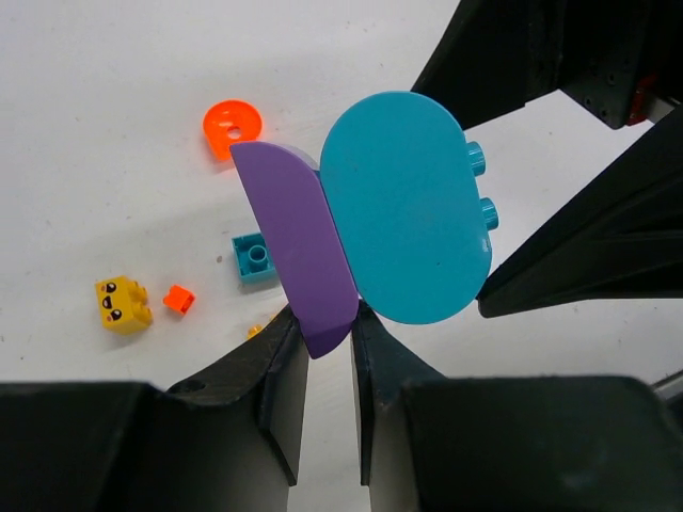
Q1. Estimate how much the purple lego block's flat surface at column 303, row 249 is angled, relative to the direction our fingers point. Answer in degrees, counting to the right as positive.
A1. 1

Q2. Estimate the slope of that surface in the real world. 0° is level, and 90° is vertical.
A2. 40 degrees.

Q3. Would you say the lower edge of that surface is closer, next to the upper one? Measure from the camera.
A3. No.

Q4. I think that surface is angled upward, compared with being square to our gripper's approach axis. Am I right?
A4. Yes.

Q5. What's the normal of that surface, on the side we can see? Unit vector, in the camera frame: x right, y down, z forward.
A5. x=0.01, y=0.33, z=-0.94

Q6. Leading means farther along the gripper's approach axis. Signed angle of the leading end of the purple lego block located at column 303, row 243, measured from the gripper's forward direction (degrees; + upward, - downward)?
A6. 59

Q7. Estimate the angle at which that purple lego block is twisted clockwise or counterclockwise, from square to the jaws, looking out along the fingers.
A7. 19 degrees CCW.

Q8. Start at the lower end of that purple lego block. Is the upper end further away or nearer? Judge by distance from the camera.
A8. Nearer.

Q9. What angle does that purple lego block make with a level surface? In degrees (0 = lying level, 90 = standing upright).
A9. 35 degrees.

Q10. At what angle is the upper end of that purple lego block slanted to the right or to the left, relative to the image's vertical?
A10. 20 degrees left.

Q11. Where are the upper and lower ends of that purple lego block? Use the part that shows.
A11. column 264, row 133 and column 340, row 348

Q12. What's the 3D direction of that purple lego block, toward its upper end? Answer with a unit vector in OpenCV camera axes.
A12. x=-0.30, y=-0.90, z=-0.32

